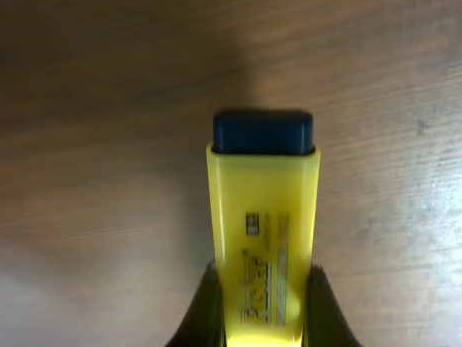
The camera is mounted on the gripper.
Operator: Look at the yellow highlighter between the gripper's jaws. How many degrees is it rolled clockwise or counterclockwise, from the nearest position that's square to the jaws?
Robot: CCW by 3 deg
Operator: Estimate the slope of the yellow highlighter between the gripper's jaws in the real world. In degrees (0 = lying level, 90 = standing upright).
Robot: 7 deg
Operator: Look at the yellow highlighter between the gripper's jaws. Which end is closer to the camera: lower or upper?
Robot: Upper
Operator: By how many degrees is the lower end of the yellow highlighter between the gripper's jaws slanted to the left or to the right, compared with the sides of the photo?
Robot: Right by 3 deg
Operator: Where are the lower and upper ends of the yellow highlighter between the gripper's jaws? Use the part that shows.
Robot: x=270, y=346 and x=257, y=109
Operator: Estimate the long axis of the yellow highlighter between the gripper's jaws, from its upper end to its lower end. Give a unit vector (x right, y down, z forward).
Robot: (0.08, 0.96, 0.29)
